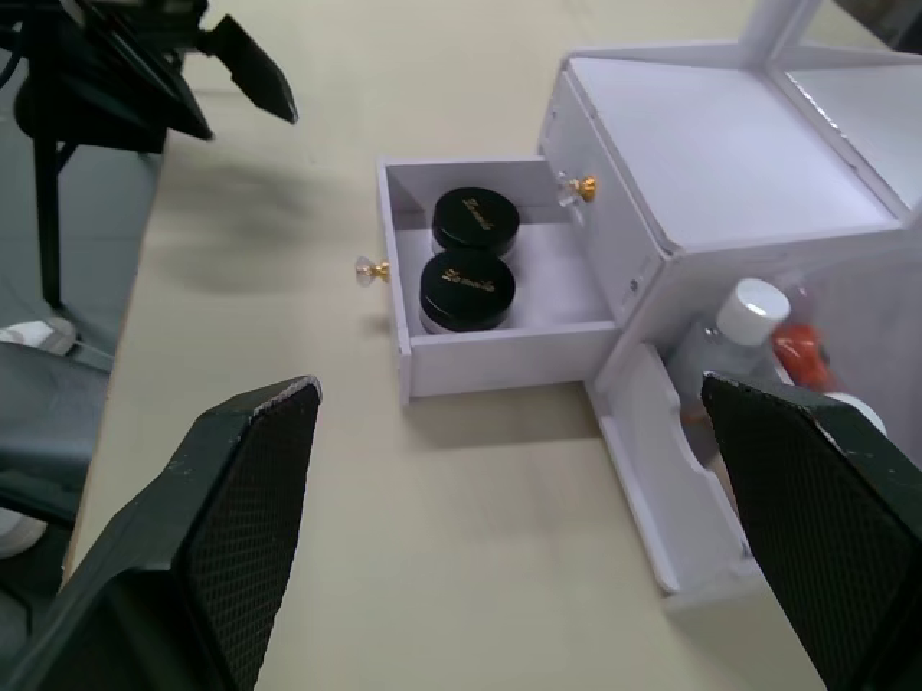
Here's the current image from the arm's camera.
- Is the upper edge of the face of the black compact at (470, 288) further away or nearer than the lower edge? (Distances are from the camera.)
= further away
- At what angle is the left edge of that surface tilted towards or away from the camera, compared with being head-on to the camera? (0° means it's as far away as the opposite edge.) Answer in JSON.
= {"direction": "towards", "degrees": 10}
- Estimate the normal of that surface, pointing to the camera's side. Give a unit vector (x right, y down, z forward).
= [0.13, -0.53, -0.84]
